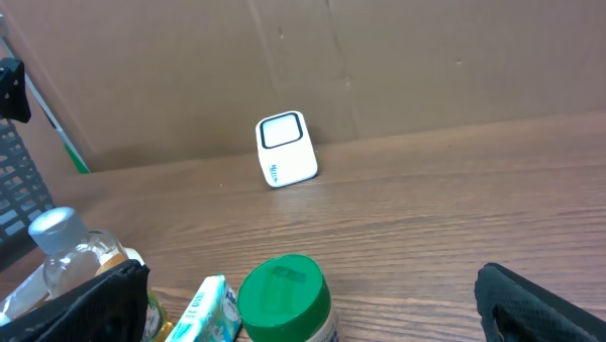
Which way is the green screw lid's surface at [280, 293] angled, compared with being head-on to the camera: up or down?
up
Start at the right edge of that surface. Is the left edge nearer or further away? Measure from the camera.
further away
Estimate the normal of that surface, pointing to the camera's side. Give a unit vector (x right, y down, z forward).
x=-0.27, y=-0.85, z=-0.46
